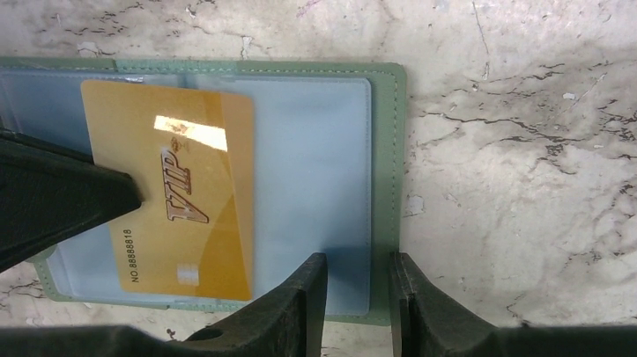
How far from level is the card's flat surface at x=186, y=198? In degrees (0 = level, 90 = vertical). 6°
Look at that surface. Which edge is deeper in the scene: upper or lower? the lower edge
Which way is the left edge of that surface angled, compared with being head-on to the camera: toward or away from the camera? away from the camera
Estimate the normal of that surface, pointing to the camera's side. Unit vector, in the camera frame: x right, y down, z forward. x=-0.13, y=0.28, z=-0.95
